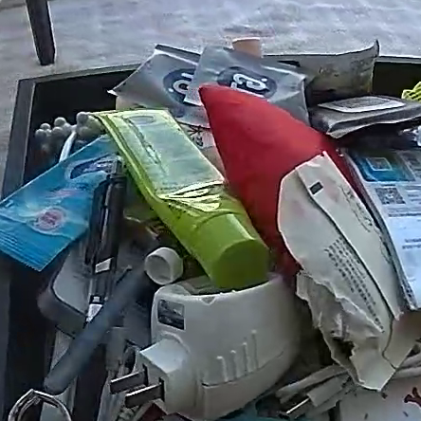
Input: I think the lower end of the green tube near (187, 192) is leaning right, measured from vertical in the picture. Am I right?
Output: Yes.
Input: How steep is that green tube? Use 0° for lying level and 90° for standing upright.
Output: 7°.
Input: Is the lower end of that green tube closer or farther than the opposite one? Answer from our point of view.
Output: Closer.
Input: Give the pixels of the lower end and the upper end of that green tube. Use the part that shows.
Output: (253, 288) and (117, 98)
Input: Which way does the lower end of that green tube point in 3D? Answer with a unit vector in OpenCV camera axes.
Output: [0.42, 0.59, -0.70]
